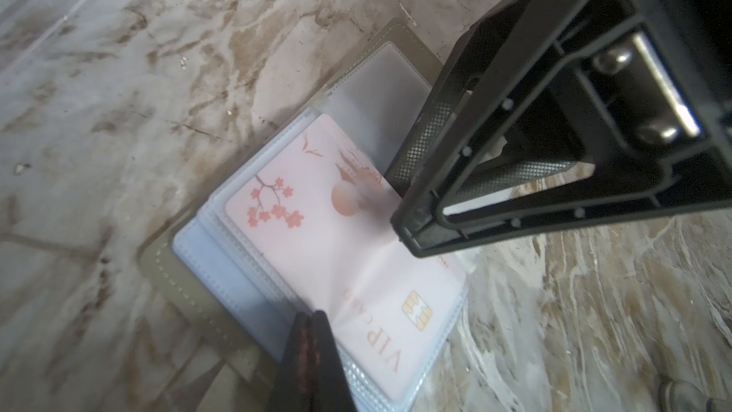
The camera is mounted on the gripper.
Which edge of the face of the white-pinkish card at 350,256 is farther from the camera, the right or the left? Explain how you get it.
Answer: Normal (right, down, forward): [0.49, -0.23, -0.84]
Result: Right
